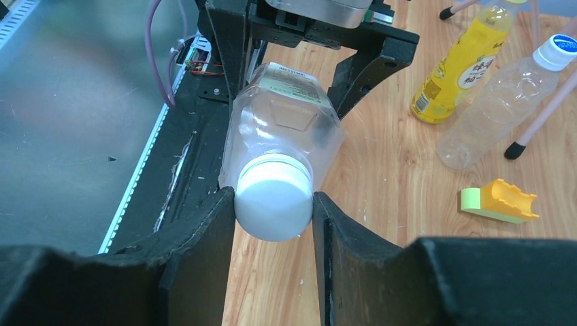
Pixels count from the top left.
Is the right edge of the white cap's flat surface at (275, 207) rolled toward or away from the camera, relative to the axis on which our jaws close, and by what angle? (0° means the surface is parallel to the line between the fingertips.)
1° away.
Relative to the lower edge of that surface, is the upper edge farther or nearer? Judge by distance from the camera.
Nearer.
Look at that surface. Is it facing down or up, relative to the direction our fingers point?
Up.
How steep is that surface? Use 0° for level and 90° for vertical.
50°.
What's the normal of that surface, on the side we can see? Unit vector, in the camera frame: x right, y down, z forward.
x=0.01, y=0.42, z=-0.91
